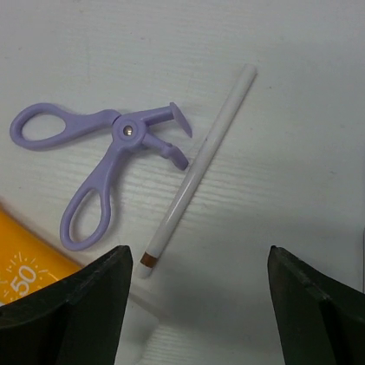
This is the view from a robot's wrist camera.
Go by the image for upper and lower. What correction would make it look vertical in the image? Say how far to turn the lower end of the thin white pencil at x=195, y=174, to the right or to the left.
Turn it 28 degrees right
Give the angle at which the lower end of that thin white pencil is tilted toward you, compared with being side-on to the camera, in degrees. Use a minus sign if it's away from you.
5
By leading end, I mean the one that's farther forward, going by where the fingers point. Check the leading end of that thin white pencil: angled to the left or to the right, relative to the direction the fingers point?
Right
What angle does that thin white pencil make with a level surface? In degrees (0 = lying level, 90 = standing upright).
1 degree
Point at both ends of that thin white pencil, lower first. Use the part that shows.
x=140, y=278 and x=254, y=66
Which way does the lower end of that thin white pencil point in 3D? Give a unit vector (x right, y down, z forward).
x=-0.47, y=0.88, z=-0.04
